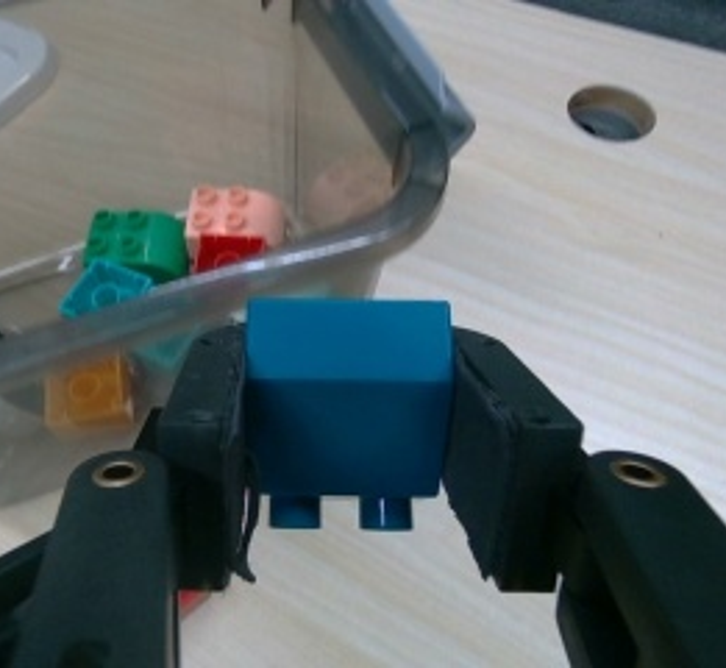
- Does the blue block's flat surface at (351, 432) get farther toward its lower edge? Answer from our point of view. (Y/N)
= Y
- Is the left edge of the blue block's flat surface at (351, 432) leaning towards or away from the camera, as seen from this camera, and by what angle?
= 4 deg towards the camera.
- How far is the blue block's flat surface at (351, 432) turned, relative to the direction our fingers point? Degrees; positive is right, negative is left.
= -2
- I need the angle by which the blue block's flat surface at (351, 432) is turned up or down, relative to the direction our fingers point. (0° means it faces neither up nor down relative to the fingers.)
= 4 deg down.
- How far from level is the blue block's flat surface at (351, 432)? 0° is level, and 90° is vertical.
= 51 deg.
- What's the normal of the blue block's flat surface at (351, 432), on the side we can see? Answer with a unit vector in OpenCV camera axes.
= x=0.08, y=0.36, z=-0.93
